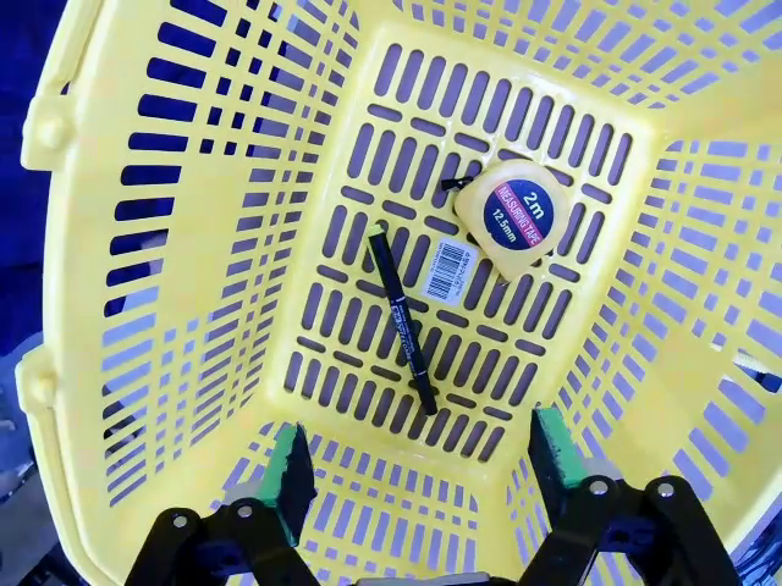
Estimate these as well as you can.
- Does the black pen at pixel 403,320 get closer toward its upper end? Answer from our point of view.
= Yes.
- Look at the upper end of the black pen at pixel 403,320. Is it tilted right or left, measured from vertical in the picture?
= Left.
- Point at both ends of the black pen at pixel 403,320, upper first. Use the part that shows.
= 373,225 and 433,414
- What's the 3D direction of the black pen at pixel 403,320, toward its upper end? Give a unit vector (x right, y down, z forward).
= x=-0.29, y=-0.92, z=-0.24
